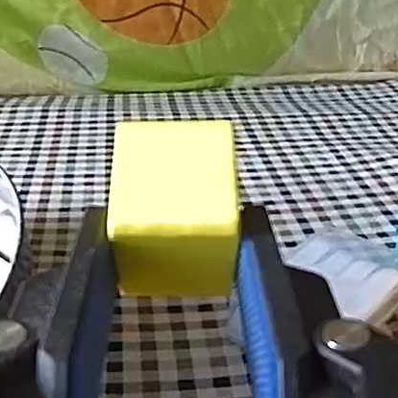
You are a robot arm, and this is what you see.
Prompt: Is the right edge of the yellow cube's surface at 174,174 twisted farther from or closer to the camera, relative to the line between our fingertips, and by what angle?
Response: 2 degrees closer

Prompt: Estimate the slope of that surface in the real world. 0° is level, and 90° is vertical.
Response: 27 degrees

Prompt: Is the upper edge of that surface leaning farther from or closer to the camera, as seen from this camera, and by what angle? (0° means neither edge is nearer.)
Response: 36 degrees farther

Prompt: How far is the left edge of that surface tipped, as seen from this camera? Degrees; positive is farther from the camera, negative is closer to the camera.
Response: 2

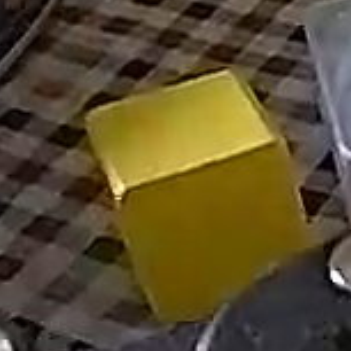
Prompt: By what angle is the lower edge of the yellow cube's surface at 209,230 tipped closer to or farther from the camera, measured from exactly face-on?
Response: 32 degrees farther

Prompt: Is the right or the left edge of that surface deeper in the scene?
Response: right

